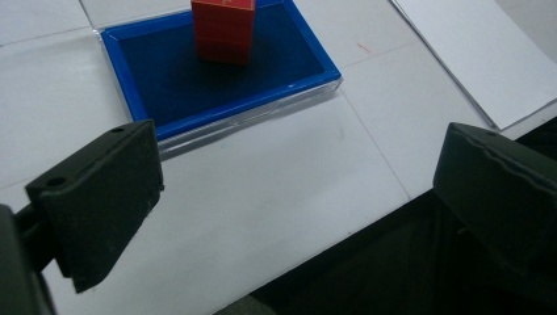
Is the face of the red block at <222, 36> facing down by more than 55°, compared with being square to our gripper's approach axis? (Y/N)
N
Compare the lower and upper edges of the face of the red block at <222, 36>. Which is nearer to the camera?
The upper edge
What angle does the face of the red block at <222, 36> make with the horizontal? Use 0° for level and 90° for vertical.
81°
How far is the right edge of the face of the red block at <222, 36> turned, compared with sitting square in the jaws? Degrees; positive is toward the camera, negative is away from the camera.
0
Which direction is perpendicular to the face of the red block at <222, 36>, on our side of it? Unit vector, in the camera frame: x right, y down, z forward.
(0.00, 0.86, -0.51)
